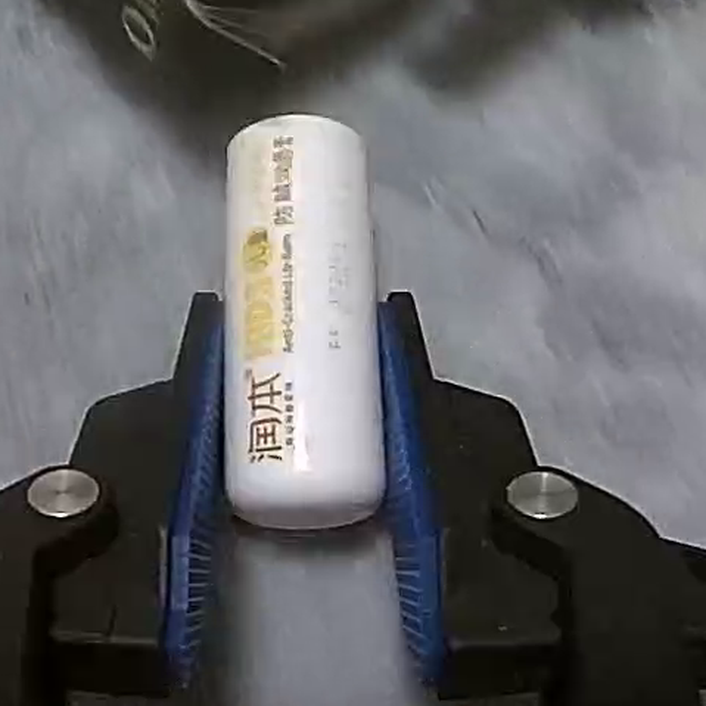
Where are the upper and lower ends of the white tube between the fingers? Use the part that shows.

(x=298, y=115) and (x=304, y=529)

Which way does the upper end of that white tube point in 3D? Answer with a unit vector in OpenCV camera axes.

[-0.04, -0.91, 0.41]

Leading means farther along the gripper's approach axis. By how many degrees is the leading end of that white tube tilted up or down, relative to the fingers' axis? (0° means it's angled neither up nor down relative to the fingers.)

34° up

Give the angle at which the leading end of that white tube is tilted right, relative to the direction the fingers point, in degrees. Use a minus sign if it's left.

-1

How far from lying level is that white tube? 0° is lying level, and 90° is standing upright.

2°

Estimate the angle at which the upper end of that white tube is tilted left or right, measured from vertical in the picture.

1° left

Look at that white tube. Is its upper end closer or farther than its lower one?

farther

